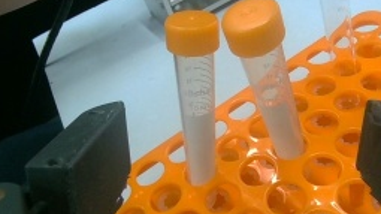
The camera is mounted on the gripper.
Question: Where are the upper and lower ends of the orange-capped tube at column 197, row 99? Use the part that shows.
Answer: column 192, row 11 and column 201, row 184

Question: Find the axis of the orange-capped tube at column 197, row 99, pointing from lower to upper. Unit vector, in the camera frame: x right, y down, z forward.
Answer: [-0.05, -0.80, -0.60]

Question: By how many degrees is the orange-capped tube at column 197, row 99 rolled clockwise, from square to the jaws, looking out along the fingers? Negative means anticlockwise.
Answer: 0

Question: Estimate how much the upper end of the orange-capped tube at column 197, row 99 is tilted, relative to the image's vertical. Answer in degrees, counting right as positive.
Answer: -3

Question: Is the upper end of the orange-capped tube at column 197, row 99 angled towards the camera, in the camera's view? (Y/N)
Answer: Y

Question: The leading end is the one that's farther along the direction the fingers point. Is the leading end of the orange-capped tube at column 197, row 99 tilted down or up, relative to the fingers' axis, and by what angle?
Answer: Down by 68°

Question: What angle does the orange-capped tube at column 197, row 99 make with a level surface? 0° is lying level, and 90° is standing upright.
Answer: 73°

